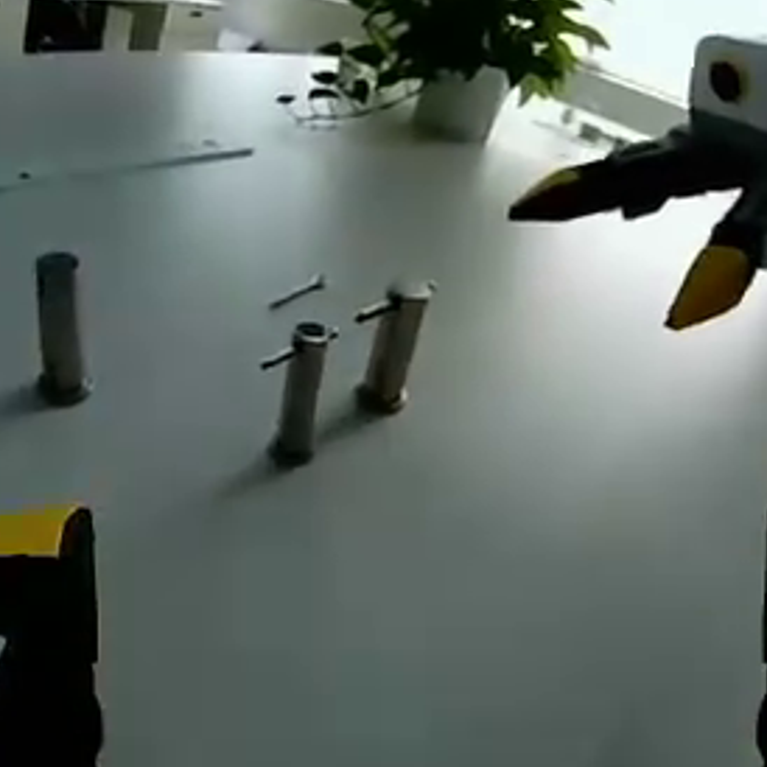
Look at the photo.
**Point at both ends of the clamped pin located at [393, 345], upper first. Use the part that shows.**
[410, 278] and [376, 412]

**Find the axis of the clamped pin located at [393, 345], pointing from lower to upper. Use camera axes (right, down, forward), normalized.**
[0.19, -0.77, -0.61]

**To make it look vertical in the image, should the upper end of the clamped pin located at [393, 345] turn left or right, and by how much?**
turn it left by 14 deg

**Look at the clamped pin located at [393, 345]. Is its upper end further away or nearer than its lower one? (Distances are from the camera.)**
nearer

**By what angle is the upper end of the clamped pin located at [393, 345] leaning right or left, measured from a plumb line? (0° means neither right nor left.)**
left by 1 deg

